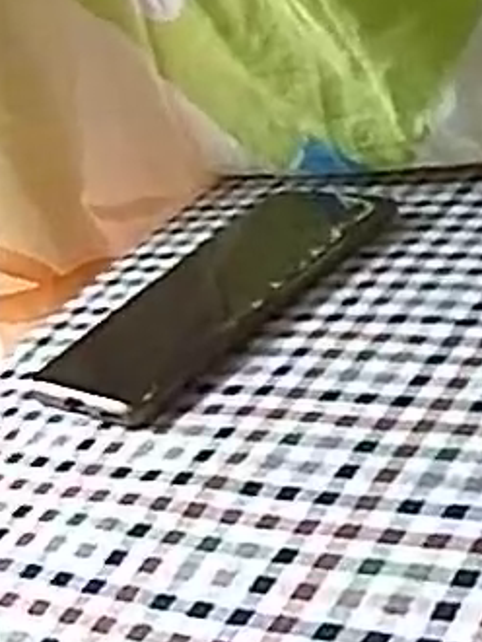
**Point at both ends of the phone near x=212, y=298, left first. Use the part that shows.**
x=55, y=424 and x=376, y=180

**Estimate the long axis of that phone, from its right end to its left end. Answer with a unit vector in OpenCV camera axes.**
[-0.70, 0.50, -0.51]

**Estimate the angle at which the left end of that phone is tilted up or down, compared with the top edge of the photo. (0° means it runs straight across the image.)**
37° down

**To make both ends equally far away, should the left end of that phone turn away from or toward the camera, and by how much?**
turn it 31° away from the camera

